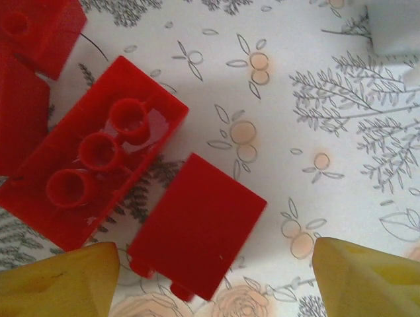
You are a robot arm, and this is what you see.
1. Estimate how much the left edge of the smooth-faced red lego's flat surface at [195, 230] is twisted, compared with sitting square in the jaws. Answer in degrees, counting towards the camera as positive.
12
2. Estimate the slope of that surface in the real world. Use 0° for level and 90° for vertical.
1°.
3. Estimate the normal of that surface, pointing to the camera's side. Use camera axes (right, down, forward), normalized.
(0.18, -0.11, -0.98)
